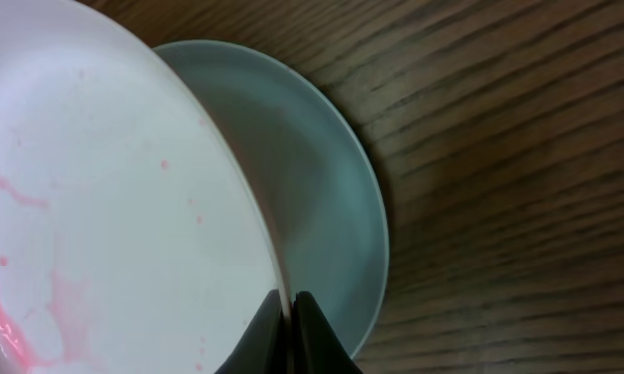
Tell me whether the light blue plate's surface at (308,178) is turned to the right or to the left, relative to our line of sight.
To the left

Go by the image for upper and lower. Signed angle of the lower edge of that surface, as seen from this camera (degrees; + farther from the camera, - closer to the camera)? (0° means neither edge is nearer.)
8

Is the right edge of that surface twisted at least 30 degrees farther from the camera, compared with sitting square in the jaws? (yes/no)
No

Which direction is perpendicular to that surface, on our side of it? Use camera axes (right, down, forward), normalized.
(-0.24, 0.16, -0.96)

